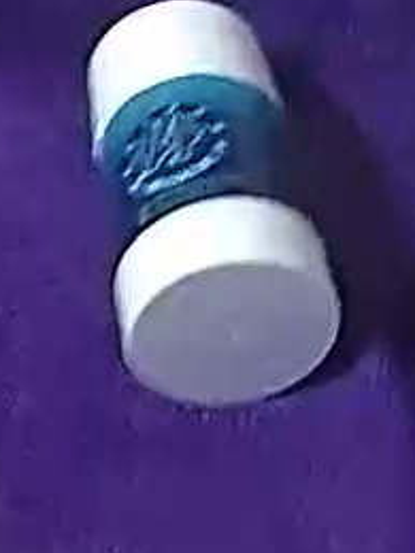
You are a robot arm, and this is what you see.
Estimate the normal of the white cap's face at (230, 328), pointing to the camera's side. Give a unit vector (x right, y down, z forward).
x=0.12, y=0.66, z=-0.74
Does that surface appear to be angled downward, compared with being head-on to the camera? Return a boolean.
true
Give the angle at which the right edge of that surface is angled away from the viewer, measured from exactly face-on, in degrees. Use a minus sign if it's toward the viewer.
11
